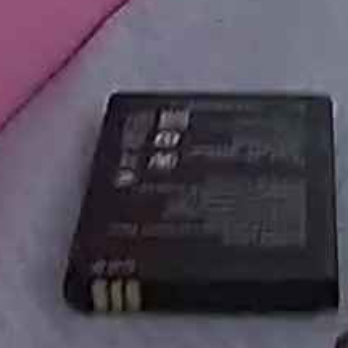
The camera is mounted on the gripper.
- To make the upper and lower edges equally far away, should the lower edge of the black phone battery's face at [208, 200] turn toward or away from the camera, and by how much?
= Turn it 53° away from the camera
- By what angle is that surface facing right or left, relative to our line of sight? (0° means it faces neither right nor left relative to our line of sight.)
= 5° left
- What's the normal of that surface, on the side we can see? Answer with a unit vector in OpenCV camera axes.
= (-0.07, -0.81, -0.59)
